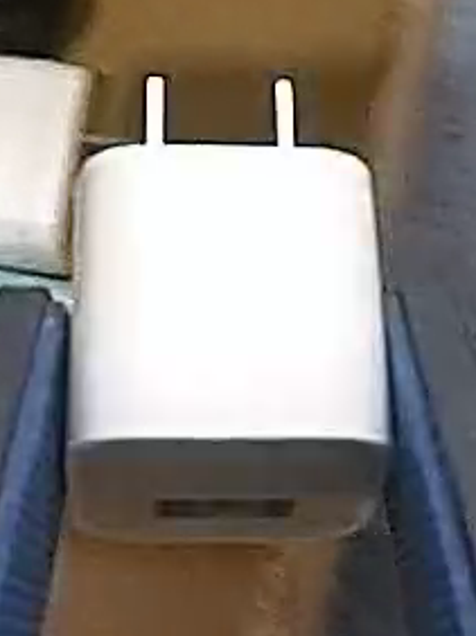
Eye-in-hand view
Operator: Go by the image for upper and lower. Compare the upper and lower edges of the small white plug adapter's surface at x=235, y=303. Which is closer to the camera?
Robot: lower
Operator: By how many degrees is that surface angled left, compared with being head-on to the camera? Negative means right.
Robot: -3
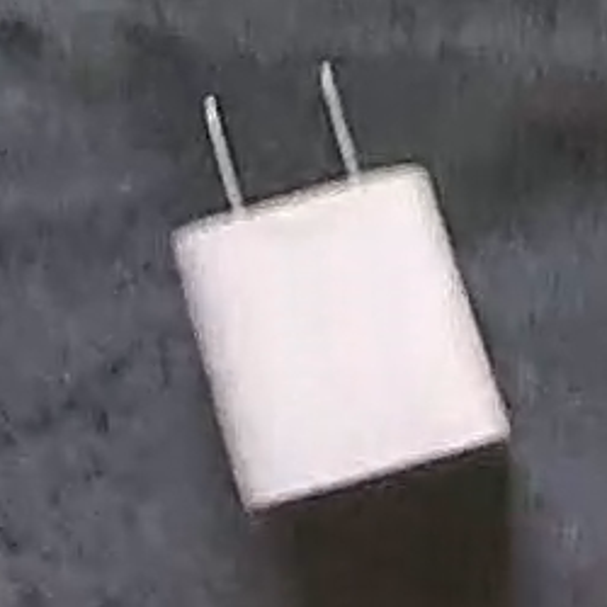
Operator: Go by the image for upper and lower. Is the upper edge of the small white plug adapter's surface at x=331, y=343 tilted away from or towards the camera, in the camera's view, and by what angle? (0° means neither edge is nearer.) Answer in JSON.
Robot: {"direction": "away", "degrees": 7}
